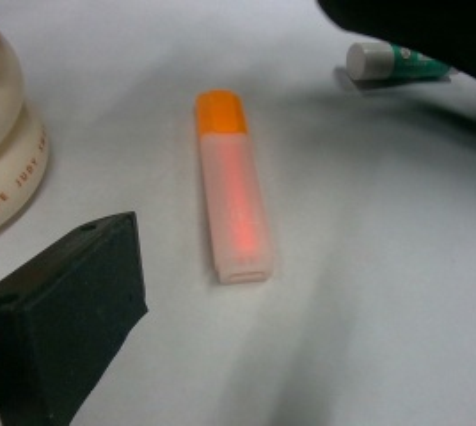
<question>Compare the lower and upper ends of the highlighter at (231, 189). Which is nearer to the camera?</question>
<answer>lower</answer>
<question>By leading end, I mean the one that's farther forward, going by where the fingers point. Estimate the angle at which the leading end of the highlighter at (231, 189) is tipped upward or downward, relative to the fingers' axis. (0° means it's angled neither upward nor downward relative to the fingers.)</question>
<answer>40 degrees up</answer>
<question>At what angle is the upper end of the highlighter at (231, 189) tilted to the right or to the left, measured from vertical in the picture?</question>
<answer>9 degrees left</answer>
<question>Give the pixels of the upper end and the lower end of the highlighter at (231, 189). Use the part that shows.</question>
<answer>(215, 90) and (246, 283)</answer>
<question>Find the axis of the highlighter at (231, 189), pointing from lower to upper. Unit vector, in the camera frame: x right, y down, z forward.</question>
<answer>(-0.14, -0.83, 0.55)</answer>
